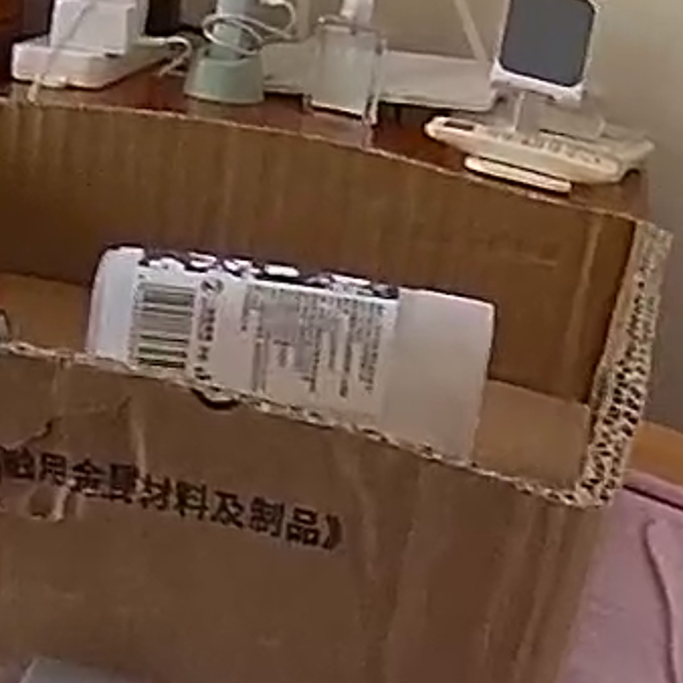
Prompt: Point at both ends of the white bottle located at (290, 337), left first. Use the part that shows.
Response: (90, 296) and (488, 388)

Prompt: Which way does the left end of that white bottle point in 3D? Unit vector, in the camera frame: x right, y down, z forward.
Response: (-0.97, -0.23, 0.05)

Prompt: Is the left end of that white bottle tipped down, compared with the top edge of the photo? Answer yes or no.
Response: no

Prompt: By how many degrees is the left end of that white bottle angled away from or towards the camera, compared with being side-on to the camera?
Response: 5 deg away from the camera

